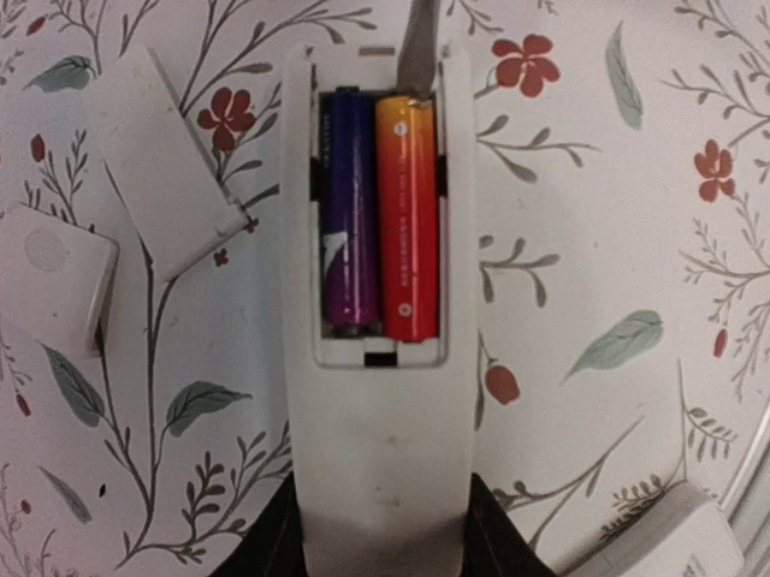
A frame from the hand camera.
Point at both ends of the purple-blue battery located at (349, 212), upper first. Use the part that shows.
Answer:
(349, 89) and (351, 334)
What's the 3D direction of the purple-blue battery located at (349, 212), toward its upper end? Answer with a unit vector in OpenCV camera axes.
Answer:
(-0.01, -1.00, -0.05)
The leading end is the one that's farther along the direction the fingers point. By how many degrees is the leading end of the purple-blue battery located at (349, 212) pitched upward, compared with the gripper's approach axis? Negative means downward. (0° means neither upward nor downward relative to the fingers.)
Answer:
67
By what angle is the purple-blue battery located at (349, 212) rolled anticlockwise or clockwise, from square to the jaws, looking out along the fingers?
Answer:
Anticlockwise by 1°.
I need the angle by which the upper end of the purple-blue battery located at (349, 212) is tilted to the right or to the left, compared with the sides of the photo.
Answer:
0°.
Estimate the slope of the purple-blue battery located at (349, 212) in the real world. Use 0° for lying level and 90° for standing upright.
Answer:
2°.
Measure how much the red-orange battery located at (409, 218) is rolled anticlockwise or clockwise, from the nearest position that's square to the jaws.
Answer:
Anticlockwise by 2°.
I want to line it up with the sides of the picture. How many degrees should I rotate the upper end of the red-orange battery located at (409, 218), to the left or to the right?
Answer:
Turn it right by 3°.
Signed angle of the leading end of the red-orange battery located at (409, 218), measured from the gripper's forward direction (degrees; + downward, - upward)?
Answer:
-68
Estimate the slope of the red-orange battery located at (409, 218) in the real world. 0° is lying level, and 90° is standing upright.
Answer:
1°.
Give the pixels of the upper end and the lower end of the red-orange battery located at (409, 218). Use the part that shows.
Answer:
(402, 96) and (414, 341)
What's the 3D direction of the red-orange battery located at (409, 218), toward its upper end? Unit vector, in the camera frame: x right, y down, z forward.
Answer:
(-0.04, -1.00, -0.08)
